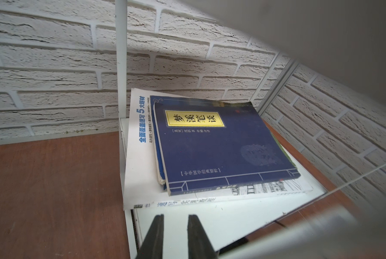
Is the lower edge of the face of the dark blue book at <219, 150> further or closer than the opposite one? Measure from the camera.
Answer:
Closer
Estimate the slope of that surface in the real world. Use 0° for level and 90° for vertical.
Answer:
3 deg
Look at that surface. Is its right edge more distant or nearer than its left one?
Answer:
More distant
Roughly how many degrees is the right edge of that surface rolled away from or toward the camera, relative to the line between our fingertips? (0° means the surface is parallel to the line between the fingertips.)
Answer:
Away by 13 deg
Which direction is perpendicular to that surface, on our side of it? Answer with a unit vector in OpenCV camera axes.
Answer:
(0.30, -0.67, -0.68)
